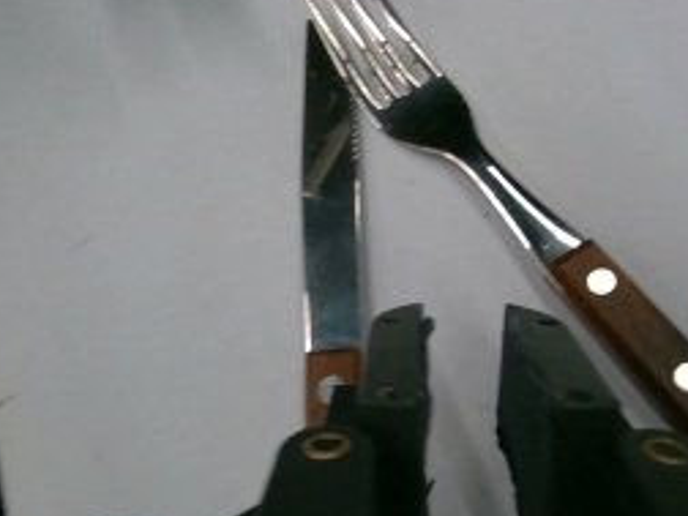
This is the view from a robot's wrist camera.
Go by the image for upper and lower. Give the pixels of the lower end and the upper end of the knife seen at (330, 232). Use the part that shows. (335, 423) and (326, 26)
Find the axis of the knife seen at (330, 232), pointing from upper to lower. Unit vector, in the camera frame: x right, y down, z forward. x=0.02, y=0.90, z=-0.43
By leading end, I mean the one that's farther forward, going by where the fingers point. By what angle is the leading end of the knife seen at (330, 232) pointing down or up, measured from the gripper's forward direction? up by 52 degrees
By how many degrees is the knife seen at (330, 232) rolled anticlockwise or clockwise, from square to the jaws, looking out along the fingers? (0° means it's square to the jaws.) anticlockwise by 5 degrees
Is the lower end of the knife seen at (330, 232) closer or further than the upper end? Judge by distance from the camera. closer
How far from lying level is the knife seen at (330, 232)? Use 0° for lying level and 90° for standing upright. 1 degree
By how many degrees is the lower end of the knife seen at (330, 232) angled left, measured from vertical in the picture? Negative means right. -1
